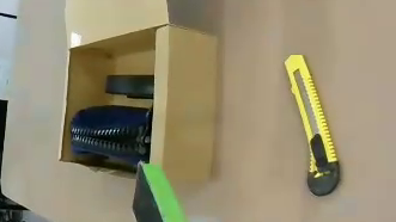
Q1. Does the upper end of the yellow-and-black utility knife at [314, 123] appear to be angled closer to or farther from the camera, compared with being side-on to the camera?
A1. farther

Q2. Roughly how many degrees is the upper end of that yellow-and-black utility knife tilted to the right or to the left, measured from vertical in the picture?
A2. 16° left

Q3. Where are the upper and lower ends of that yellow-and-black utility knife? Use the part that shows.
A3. [292, 55] and [330, 193]

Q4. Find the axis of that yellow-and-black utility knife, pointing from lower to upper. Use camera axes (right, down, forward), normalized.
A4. x=-0.22, y=-0.92, z=0.32

